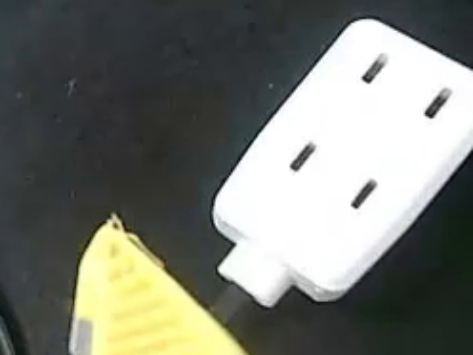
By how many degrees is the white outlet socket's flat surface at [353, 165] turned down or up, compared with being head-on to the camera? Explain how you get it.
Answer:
Normal (right, down, forward): (0.05, -0.19, -0.98)
Result: up by 12 degrees
